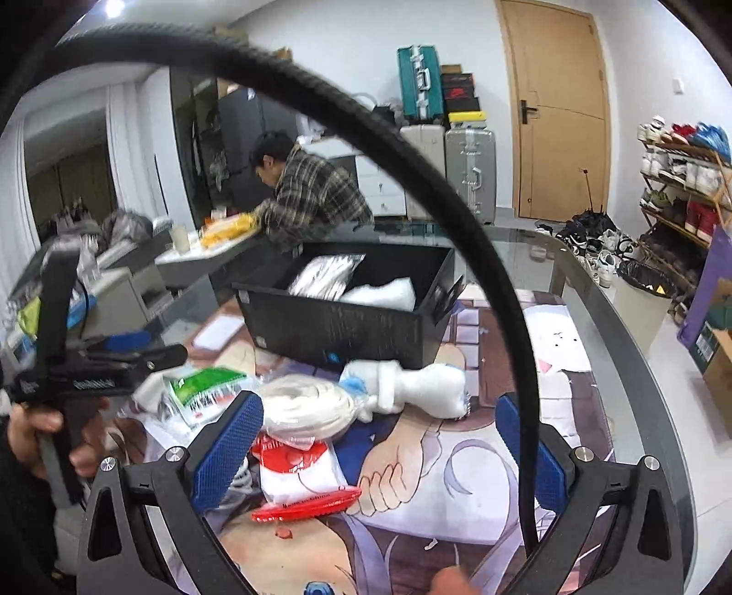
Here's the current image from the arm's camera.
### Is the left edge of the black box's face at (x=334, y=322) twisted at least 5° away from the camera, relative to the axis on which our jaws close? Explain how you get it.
Normal (right, down, forward): [-0.43, 0.48, -0.77]
Line between the fingertips: [1.00, 0.00, -0.05]
Result: yep

